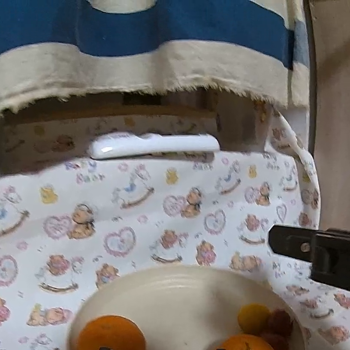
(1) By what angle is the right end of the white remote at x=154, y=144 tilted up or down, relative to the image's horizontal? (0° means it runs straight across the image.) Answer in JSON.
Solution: {"direction": "up", "degrees": 2}
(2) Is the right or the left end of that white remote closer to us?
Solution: Left
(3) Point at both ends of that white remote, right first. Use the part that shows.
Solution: x=219, y=144 and x=88, y=149
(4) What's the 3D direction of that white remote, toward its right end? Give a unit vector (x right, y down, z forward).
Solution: [0.95, -0.05, 0.30]
